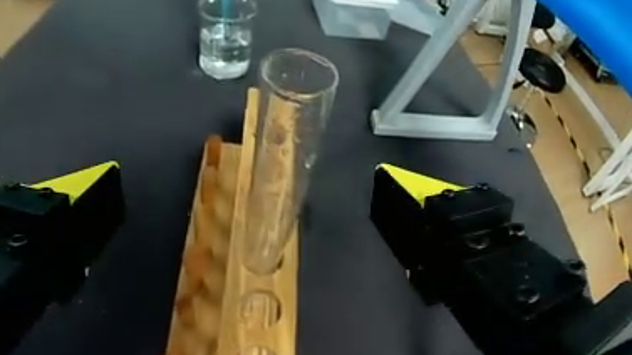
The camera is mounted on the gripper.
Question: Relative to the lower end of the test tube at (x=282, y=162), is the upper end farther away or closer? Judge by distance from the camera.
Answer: Closer.

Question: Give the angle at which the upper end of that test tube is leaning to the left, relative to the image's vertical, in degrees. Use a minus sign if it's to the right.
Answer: -11

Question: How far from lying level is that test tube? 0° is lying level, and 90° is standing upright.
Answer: 88 degrees.

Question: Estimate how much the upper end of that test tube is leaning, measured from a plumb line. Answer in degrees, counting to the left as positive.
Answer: 2

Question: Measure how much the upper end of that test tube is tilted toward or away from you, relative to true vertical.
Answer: 1 degree toward me.

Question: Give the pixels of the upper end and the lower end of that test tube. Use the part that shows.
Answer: (x=301, y=49) and (x=259, y=274)

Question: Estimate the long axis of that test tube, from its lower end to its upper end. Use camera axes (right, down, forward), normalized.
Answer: [0.17, -0.57, -0.80]

